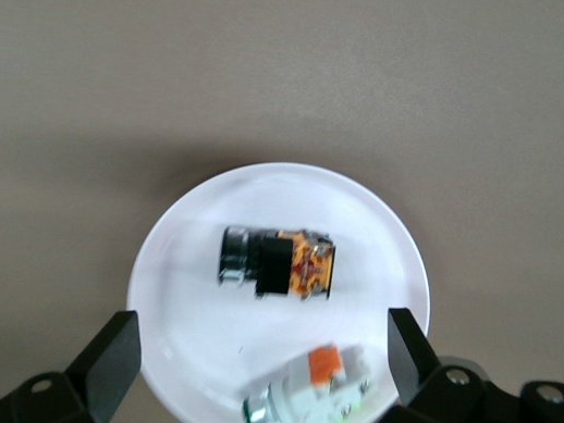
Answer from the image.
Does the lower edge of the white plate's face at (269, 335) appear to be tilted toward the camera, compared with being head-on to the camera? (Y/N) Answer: N
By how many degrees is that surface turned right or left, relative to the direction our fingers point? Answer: 2 degrees right
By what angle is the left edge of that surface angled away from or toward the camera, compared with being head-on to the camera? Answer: 0 degrees
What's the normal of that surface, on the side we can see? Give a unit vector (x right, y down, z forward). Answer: x=0.03, y=0.22, z=-0.97
